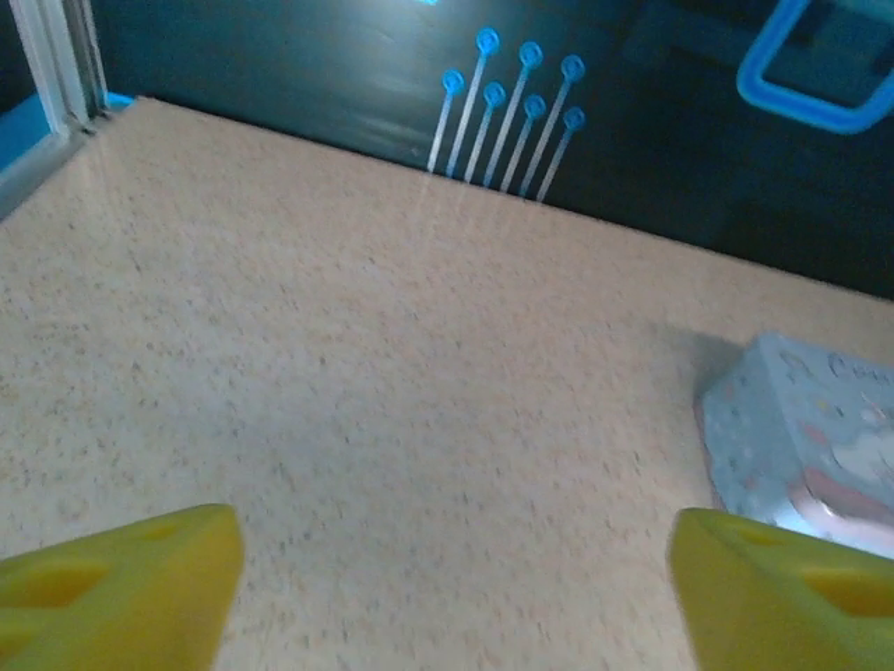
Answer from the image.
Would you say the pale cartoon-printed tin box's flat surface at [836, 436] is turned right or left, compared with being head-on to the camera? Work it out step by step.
Normal (right, down, forward): [0.23, -0.66, -0.71]
Result: right
